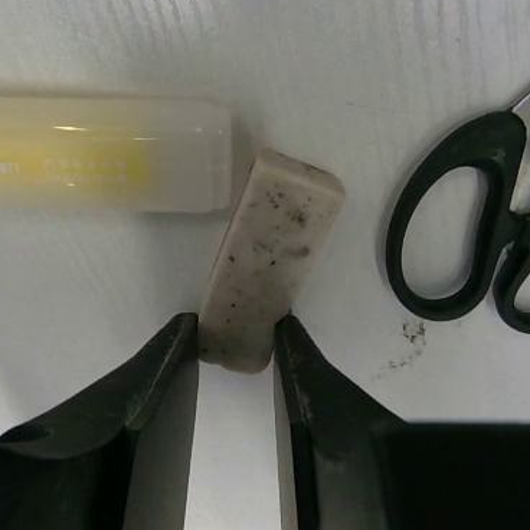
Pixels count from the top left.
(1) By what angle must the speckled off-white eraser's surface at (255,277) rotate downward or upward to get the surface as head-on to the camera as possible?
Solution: turn it 30 degrees up
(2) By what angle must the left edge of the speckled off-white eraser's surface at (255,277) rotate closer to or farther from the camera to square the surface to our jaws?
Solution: turn it 4 degrees closer to the camera
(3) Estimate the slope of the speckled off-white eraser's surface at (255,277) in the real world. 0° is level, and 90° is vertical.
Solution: 4 degrees
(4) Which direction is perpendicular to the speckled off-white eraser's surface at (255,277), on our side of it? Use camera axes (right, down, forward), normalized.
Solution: [-0.06, 0.48, -0.87]
